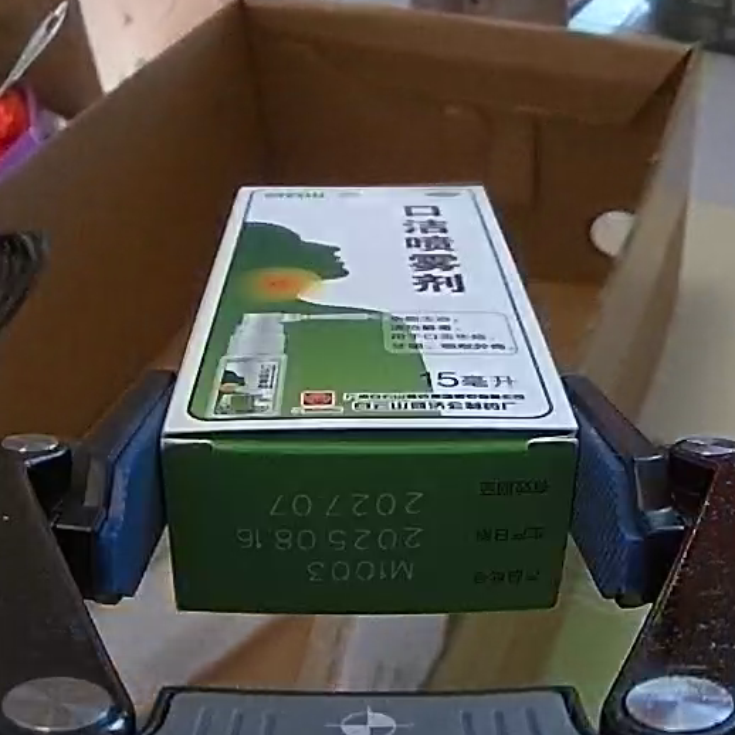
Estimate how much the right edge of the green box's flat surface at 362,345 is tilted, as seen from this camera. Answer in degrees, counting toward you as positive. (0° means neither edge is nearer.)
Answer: 4
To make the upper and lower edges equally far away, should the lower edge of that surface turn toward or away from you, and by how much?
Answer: Turn it 54 degrees away from me.
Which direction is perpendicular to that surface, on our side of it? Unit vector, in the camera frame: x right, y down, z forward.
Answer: x=-0.04, y=-0.80, z=-0.60
